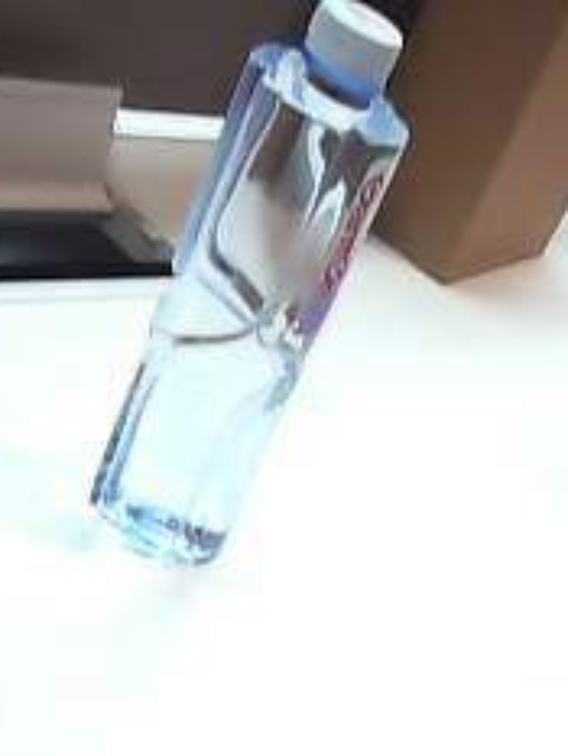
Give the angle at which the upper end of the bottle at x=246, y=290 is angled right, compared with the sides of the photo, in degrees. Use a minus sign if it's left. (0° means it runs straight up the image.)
22
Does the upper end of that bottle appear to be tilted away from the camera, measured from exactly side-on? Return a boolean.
false
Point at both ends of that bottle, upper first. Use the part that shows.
x=361, y=4 and x=141, y=550
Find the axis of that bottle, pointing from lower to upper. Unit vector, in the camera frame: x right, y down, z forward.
[0.38, -0.81, -0.45]
